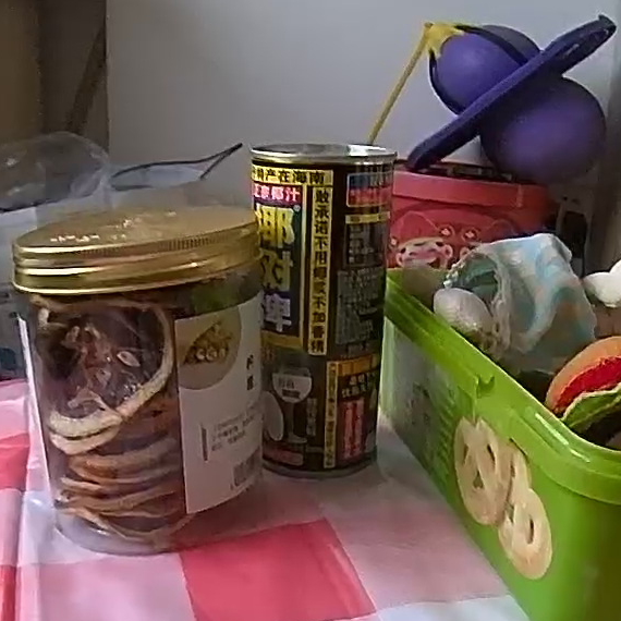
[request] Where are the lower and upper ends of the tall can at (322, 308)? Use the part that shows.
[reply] (323, 476) and (321, 143)
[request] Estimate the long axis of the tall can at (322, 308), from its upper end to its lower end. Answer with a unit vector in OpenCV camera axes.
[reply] x=0.01, y=0.96, z=0.27
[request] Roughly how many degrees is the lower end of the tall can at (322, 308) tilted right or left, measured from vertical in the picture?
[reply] 0 degrees
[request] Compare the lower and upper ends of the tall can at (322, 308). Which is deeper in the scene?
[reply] Lower
